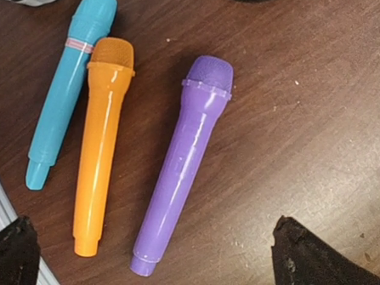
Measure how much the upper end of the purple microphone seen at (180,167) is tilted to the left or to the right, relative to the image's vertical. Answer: 20° right.
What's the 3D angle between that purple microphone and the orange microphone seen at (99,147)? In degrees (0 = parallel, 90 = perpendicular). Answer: 10°.
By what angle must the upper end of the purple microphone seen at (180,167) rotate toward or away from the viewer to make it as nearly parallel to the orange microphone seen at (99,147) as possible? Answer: Turn it 1° away from the viewer.
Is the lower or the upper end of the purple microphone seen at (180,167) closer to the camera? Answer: Upper.
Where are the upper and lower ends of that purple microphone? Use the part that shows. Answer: (217,58) and (138,274)
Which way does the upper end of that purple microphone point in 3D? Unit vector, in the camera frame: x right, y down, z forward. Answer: (0.32, -0.94, -0.10)
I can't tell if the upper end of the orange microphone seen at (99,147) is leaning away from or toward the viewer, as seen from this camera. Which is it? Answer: Toward.
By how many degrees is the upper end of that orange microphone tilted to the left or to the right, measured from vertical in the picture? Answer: 8° right.
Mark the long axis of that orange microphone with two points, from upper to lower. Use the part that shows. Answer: (117,38) and (85,256)
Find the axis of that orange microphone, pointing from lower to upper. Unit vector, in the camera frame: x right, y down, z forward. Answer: (0.16, -0.98, -0.09)
